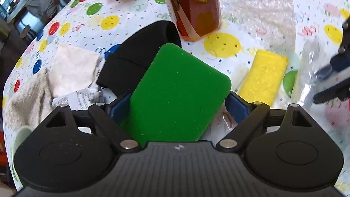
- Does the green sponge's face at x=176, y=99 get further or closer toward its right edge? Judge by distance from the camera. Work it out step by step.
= Normal (right, down, forward): (-0.21, 0.03, -0.98)
Result: closer
